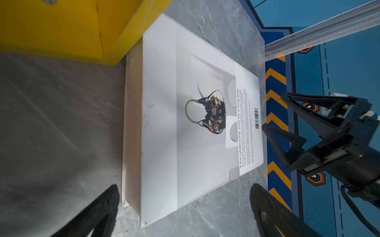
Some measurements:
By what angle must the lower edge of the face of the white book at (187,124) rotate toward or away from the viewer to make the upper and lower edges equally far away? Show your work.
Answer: Normal (right, down, forward): [0.71, -0.06, -0.70]
Result: turn it away from the viewer by 2 degrees
